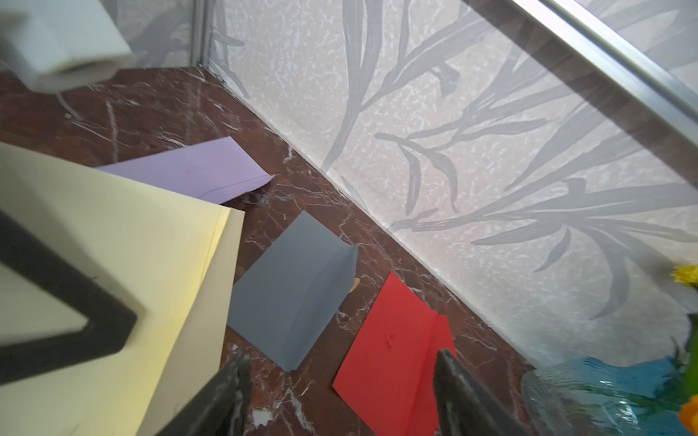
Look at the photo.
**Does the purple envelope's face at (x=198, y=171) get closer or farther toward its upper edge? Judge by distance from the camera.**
farther

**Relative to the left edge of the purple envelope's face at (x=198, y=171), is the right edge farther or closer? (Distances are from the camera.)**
farther

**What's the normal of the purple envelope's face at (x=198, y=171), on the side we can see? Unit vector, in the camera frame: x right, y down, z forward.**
(0.47, -0.62, -0.63)

